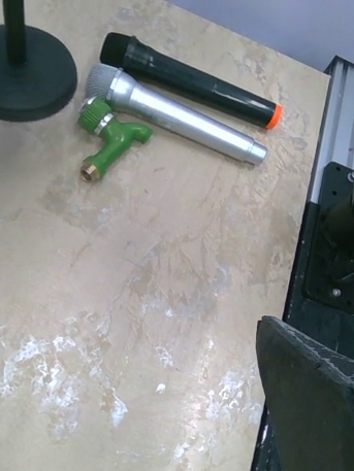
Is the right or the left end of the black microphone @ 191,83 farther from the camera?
right
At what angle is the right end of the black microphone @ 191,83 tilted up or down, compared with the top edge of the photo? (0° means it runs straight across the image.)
24 degrees down
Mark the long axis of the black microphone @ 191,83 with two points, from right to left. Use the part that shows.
278,121 and 103,44
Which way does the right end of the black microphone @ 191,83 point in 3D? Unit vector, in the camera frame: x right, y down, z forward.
[0.91, 0.33, 0.25]
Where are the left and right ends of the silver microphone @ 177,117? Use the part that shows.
88,76 and 264,158
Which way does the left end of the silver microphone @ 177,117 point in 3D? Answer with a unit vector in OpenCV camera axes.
[-0.90, -0.38, -0.21]
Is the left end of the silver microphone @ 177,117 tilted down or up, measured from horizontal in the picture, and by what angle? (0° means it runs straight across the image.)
25 degrees up
